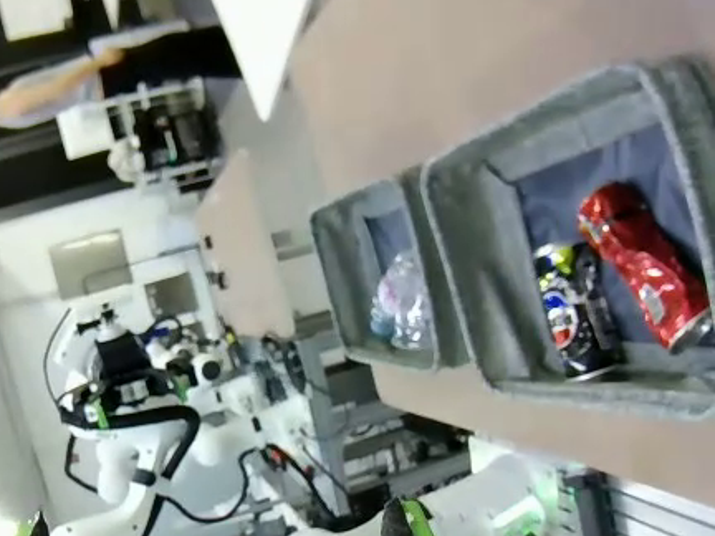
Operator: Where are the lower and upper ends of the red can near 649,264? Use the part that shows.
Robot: 696,342 and 597,190
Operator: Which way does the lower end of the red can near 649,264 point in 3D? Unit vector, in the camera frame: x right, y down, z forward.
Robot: [0.34, 0.74, -0.58]
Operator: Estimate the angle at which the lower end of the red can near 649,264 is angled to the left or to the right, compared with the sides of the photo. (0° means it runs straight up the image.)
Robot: To the right by 33 deg.
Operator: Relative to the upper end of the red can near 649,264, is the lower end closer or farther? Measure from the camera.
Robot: Closer.
